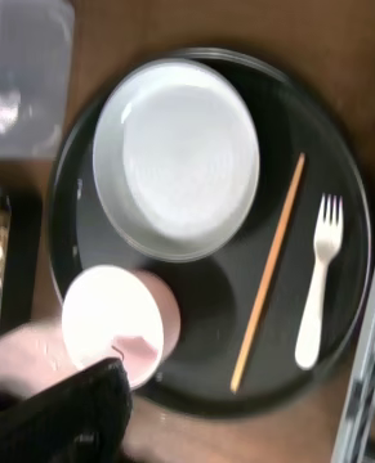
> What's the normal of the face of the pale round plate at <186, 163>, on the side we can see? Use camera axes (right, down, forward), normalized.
(-0.57, 0.10, -0.82)
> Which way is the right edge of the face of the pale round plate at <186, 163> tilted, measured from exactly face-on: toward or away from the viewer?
toward
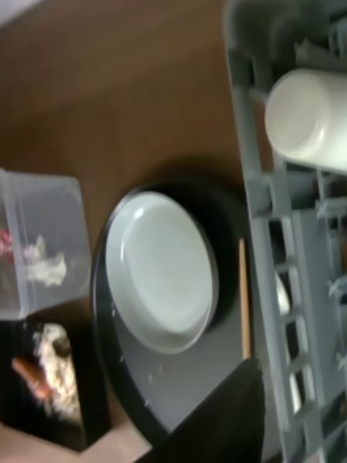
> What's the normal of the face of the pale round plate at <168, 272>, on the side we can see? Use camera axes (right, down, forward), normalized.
(-0.76, 0.12, -0.64)
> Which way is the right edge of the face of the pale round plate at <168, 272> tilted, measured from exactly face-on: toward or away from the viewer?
toward
